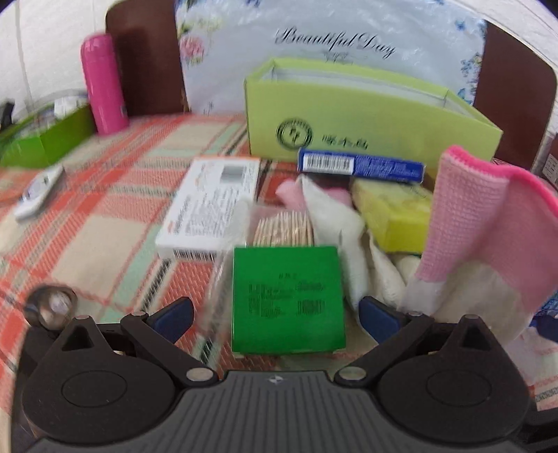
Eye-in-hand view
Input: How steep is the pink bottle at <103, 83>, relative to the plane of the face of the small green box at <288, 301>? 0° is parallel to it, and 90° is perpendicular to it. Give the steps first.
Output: Ends: lower <113, 133>; upper <98, 33>
Axis, upper to lower (right, down, forward): (-0.02, 0.78, 0.63)
Other normal: (-0.01, -0.45, -0.89)
Result: 66°.
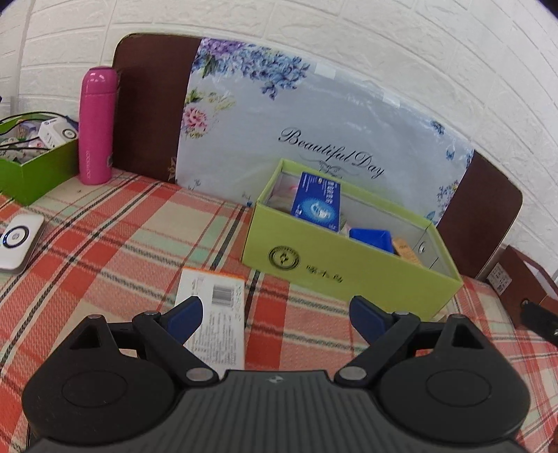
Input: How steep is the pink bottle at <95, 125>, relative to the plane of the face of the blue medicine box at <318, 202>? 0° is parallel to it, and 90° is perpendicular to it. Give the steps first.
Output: Ends: lower <95, 185>; upper <102, 66>
Axis, upper to lower (right, down, forward): (-0.26, 0.84, 0.48)
Other normal: (0.19, -0.72, -0.67)
Result: 76°.
